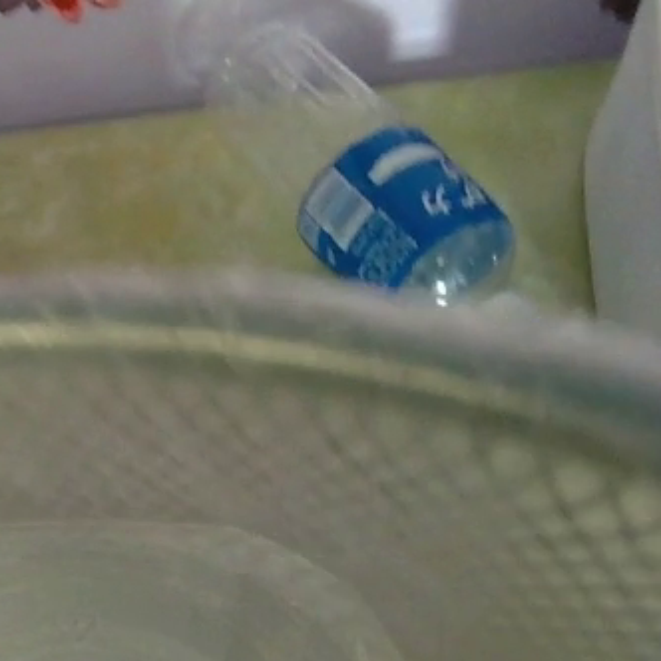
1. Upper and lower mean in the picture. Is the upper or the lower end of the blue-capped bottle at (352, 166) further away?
upper
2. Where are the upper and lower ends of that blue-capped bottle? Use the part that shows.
(217, 30) and (484, 301)
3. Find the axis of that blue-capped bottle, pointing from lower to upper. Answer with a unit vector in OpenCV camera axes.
[-0.53, -0.68, 0.51]
